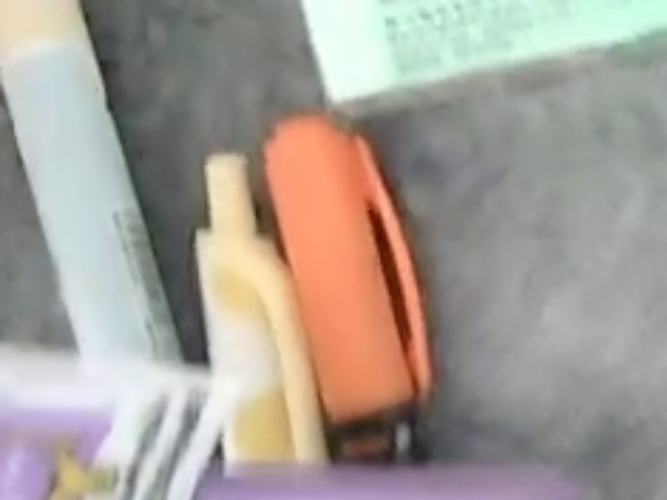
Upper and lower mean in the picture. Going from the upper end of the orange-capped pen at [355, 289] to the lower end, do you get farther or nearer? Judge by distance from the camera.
Nearer
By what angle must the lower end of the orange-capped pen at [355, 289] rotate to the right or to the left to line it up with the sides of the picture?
Turn it left by 13°
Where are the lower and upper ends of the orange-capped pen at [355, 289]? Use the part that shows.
[394, 460] and [313, 113]
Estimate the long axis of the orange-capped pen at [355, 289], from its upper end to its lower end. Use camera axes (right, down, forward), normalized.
x=0.20, y=0.96, z=-0.18
